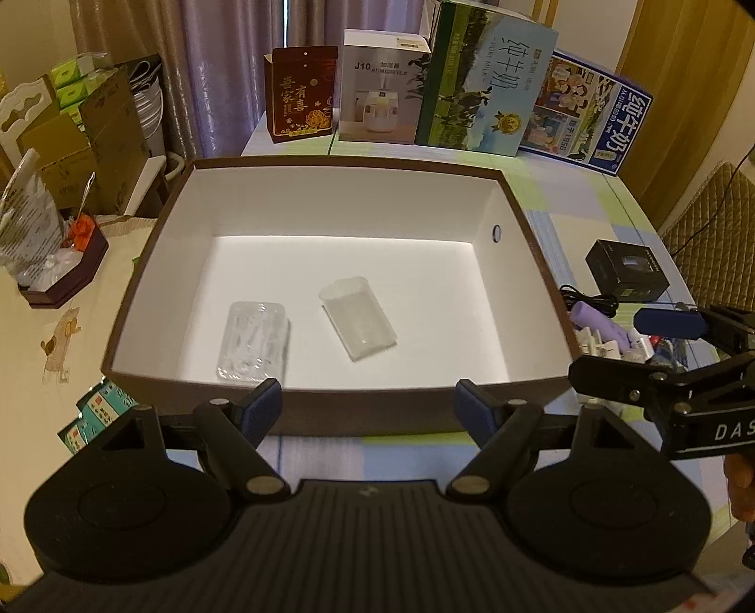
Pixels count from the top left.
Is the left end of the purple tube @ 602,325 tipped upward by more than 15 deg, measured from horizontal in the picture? yes
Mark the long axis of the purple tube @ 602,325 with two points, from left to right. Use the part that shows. 572,307 and 632,343
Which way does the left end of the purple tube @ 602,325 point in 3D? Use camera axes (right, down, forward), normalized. (-0.90, -0.43, 0.04)
